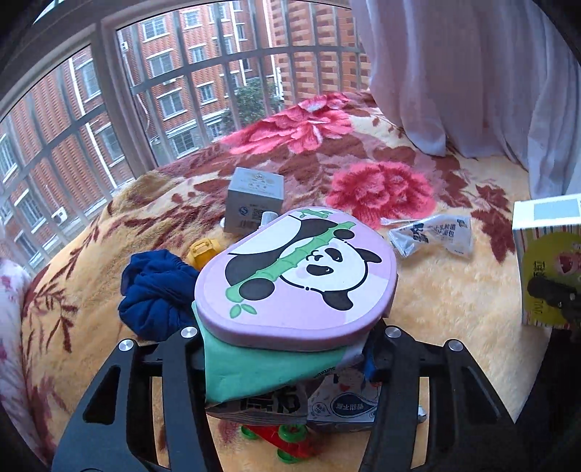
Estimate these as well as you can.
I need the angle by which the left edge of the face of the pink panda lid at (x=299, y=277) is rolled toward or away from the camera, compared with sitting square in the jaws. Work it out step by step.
Normal (right, down, forward): [0.02, -0.82, -0.58]
Line between the fingertips: [1.00, 0.01, 0.00]
Result: Toward the camera by 1 degree.

